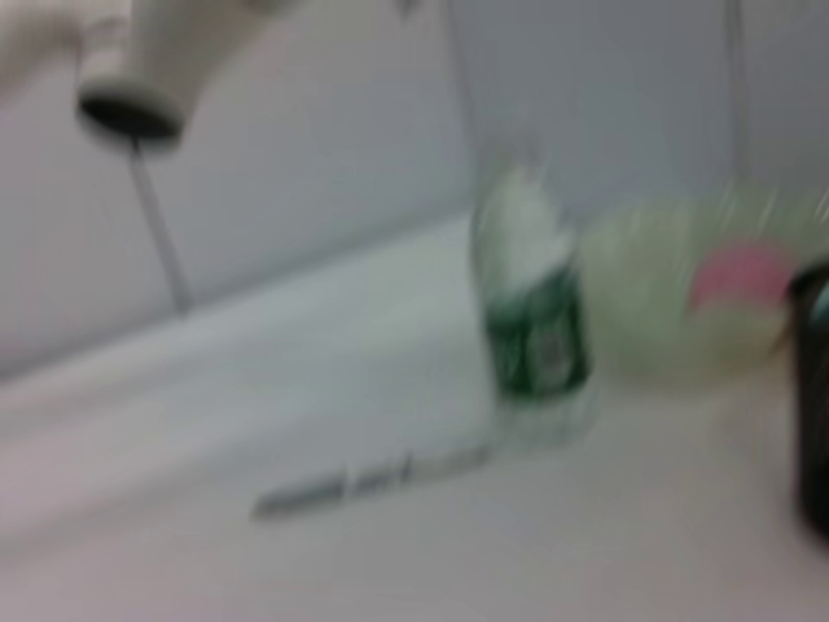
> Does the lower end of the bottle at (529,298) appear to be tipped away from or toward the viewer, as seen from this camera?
away from the viewer
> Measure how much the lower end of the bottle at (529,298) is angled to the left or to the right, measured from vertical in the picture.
to the right by 9 degrees
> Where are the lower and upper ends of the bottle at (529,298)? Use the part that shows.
(553,442) and (505,153)
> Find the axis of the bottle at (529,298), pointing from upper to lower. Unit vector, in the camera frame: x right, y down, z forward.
(0.20, 0.93, 0.32)
